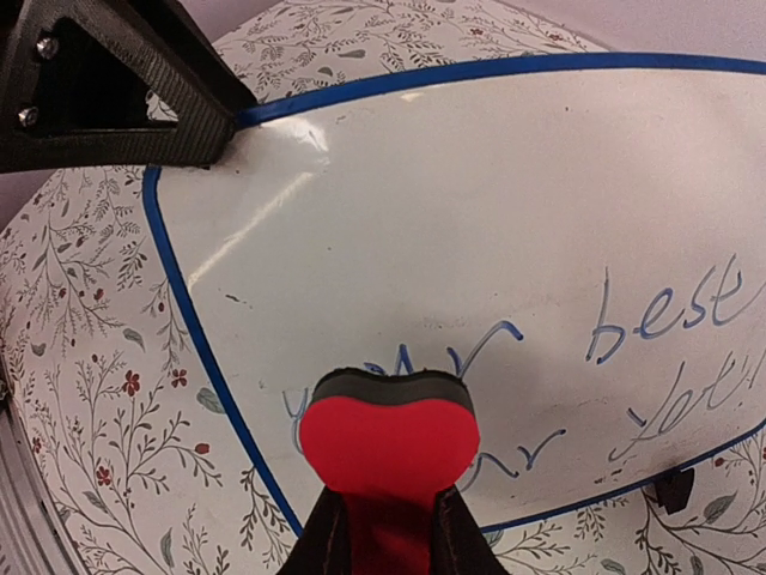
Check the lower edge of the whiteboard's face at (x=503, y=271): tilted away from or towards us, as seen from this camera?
away from us
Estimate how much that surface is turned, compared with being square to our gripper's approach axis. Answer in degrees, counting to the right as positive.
1
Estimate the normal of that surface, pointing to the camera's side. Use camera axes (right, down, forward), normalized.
[0.01, 0.38, -0.93]
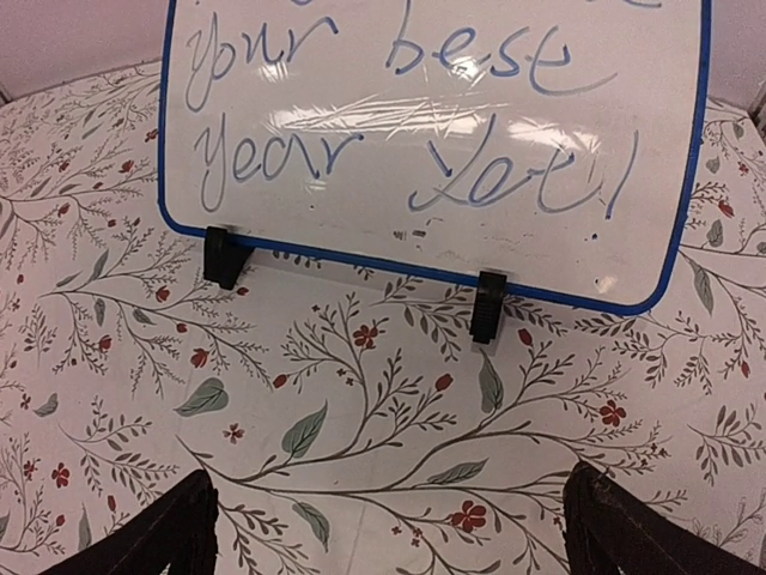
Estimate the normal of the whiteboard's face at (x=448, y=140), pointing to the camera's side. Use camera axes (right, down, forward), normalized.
[-0.25, 0.32, -0.91]
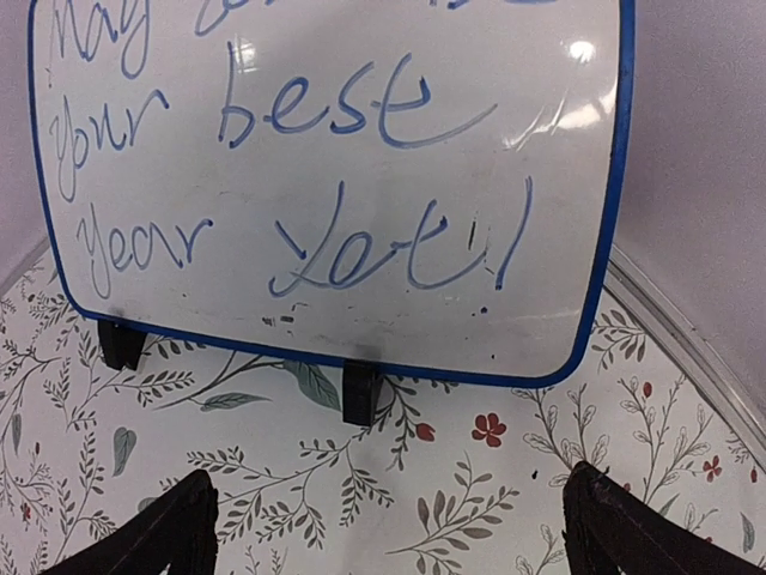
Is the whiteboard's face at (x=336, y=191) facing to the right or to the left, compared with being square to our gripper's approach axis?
to the left
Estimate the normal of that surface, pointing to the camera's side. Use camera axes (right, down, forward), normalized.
[-0.20, 0.42, -0.89]
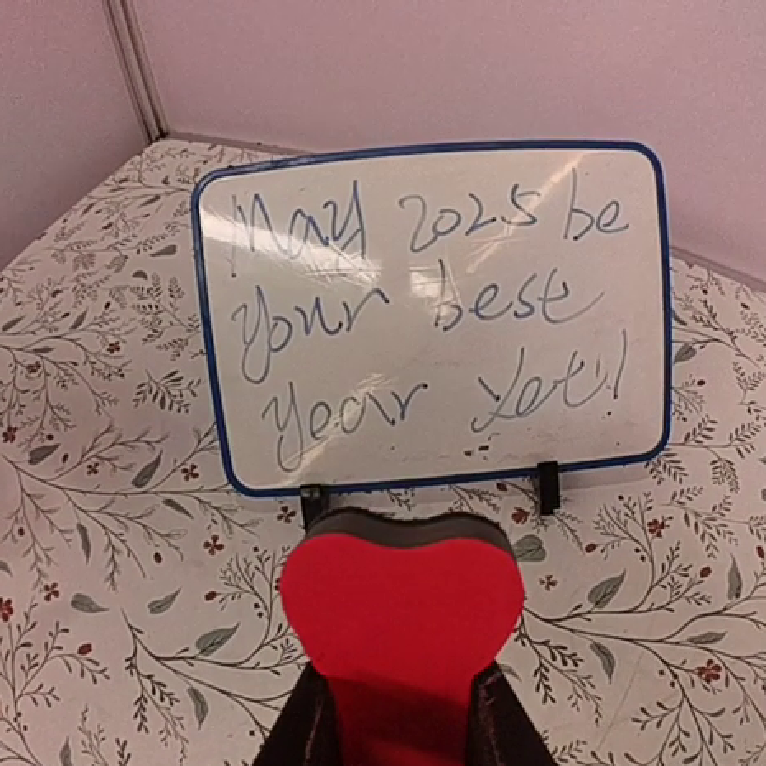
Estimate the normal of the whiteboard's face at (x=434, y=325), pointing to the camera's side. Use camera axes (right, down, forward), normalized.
[-0.02, 0.19, -0.98]
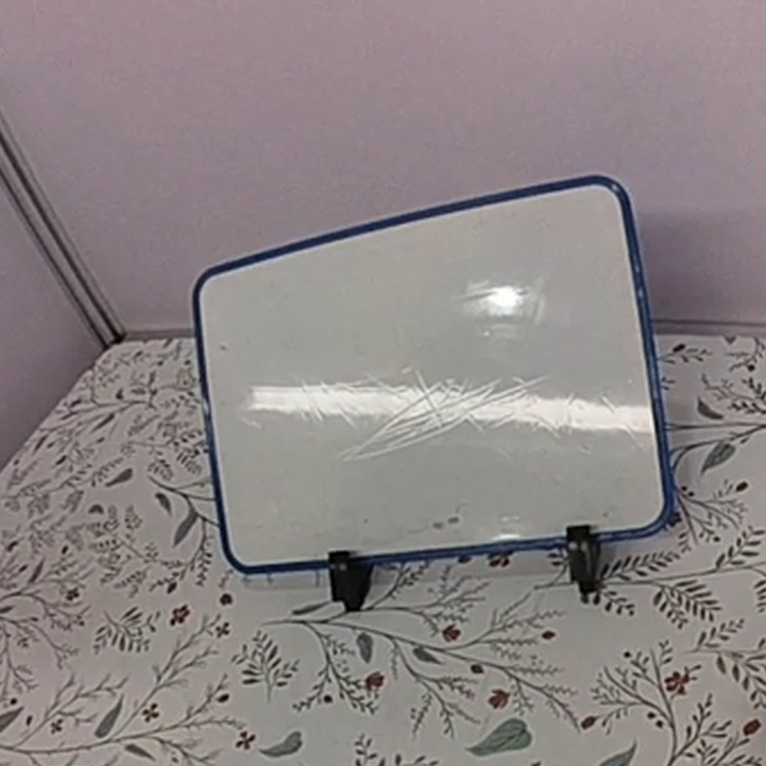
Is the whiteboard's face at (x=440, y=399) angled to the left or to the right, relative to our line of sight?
to the left
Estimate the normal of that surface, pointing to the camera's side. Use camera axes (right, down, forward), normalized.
[-0.40, -0.04, -0.92]
